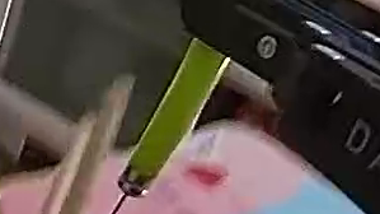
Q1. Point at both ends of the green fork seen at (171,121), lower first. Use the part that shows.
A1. (127,193) and (211,46)

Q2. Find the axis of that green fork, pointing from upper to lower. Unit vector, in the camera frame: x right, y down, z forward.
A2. x=-0.47, y=0.80, z=0.36

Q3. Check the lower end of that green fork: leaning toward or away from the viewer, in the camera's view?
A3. away from the viewer

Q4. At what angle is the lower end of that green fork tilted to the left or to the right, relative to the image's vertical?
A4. 30° to the left

